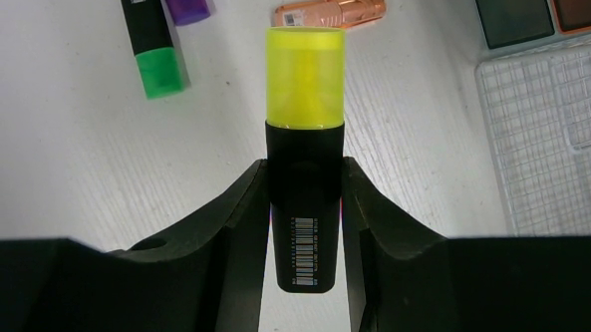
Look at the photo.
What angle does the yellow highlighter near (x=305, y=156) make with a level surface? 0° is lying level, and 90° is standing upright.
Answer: 17°
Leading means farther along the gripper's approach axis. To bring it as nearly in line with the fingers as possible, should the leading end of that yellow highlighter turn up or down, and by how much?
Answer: turn it 59° down
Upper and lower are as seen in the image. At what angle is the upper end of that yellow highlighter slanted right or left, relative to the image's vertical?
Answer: 1° left
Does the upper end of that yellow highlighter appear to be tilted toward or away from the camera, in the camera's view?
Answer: toward the camera
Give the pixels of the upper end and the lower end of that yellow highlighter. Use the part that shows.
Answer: (x=304, y=27) and (x=307, y=292)
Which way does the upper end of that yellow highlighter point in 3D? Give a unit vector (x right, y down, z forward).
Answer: x=-0.02, y=-0.90, z=-0.45
